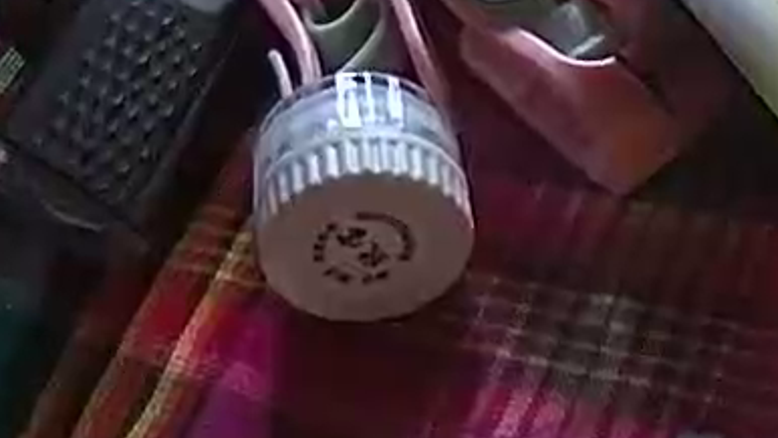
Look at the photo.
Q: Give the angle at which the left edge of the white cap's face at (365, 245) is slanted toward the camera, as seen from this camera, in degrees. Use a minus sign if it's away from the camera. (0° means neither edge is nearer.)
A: 4
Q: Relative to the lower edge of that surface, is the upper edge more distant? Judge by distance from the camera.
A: Nope.
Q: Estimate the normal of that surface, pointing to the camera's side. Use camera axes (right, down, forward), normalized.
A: (0.06, 0.72, -0.69)
